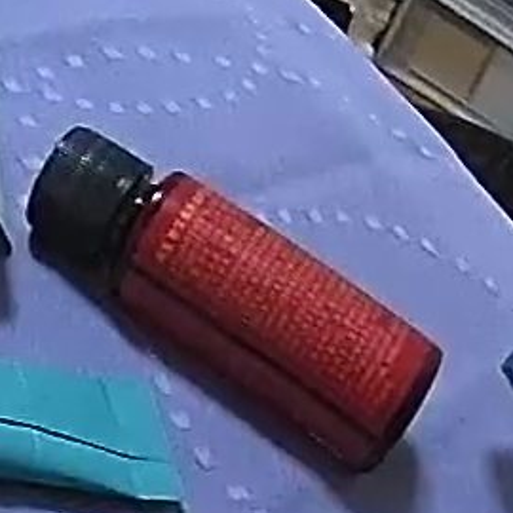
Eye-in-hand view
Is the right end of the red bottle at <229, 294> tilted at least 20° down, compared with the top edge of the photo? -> yes
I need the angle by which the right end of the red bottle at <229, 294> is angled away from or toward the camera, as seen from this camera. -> toward by 7°
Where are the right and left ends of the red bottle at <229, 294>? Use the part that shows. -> <409, 425> and <40, 173>
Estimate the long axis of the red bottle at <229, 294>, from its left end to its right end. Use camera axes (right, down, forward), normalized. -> [0.85, 0.52, -0.12]
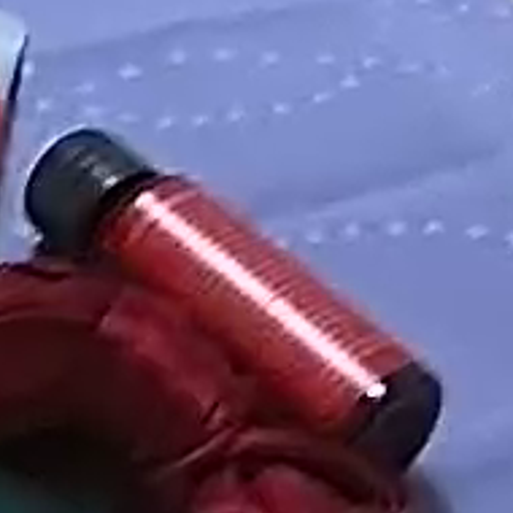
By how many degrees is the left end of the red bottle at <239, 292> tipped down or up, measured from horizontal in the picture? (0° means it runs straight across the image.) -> up by 38°
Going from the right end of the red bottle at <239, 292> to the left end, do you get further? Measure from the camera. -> yes
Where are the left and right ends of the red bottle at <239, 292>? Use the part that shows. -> <46, 148> and <427, 441>
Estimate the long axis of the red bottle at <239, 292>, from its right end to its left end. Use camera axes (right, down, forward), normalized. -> [-0.72, -0.51, 0.47]
